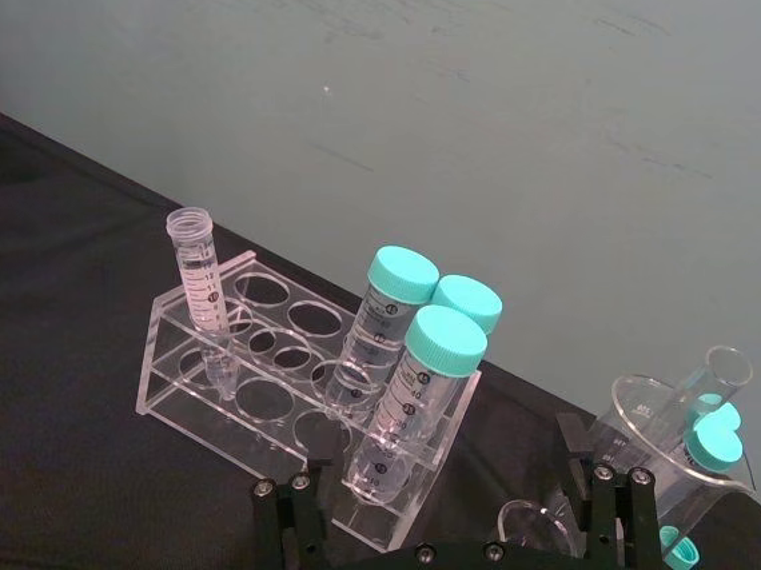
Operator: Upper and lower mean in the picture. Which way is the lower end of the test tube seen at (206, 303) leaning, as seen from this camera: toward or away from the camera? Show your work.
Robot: Ends: lower (230, 398); upper (183, 208)
Axis, upper to lower (right, down, forward): [0.01, 0.80, 0.61]
Result: Away.
